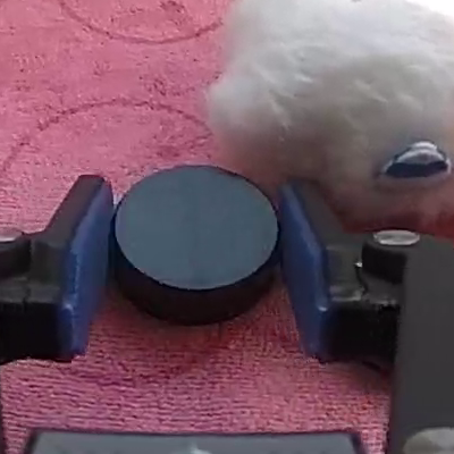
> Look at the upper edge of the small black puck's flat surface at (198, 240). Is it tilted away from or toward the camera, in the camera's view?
away from the camera
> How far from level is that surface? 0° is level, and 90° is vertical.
17 degrees
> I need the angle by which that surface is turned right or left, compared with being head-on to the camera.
right by 4 degrees
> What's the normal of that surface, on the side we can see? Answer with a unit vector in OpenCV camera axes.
x=0.09, y=-0.44, z=-0.89
